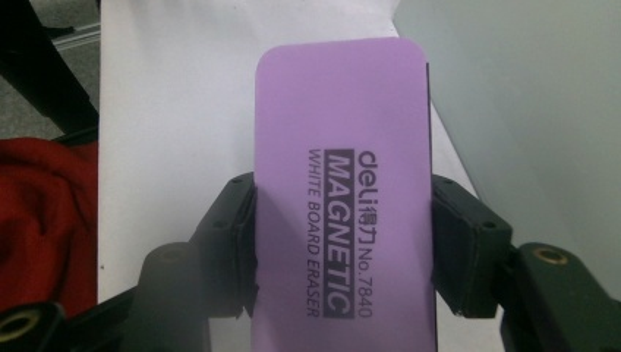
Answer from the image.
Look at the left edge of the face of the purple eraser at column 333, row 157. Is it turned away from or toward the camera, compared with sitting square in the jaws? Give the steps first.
Normal (right, down, forward): (-0.17, -0.07, -0.98)
Line between the fingertips: (1.00, 0.01, 0.01)
Result: away from the camera

